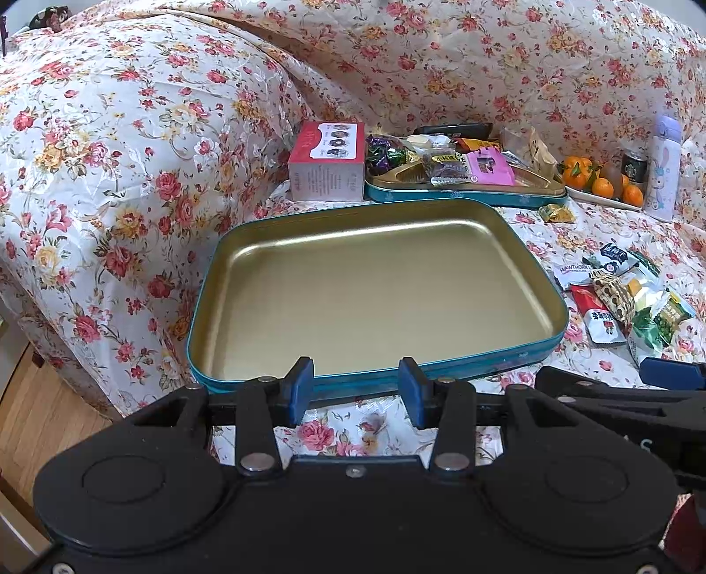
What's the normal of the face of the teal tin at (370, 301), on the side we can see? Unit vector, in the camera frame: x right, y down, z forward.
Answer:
(-0.05, -0.71, -0.71)
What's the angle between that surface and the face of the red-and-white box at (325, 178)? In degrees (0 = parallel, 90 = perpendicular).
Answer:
88°
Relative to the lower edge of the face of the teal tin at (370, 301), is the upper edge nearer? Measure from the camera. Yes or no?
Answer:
no
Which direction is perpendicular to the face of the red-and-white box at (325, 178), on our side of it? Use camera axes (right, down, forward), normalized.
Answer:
(-0.03, 0.74, -0.68)
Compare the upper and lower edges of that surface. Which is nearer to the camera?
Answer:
upper
